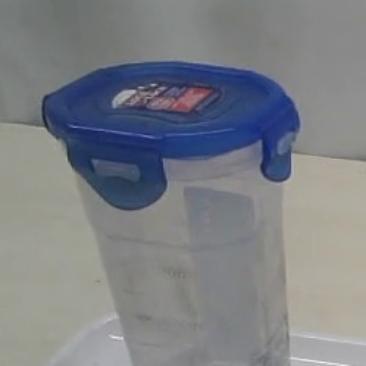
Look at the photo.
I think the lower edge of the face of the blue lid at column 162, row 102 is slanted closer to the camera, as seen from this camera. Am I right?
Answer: Yes.
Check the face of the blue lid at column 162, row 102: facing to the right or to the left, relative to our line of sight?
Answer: Left.
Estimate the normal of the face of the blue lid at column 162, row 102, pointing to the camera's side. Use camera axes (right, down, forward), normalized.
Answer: [-0.10, -0.90, -0.41]
